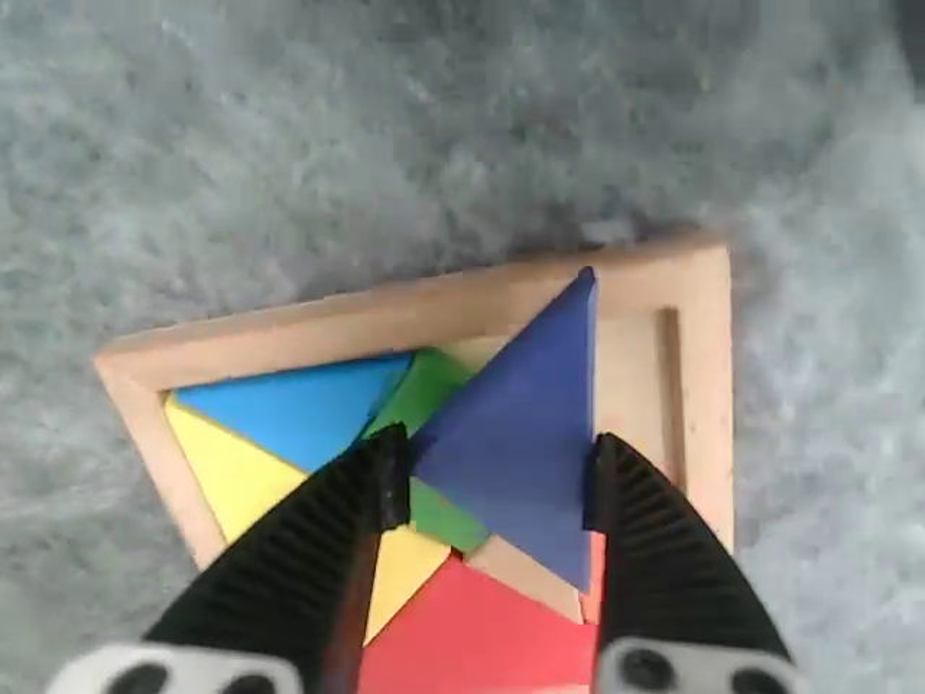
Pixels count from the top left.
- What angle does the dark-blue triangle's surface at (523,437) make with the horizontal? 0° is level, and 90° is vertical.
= 8 deg.
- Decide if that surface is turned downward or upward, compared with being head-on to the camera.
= Down.
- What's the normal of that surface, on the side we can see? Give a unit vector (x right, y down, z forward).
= [-0.09, 0.45, -0.89]
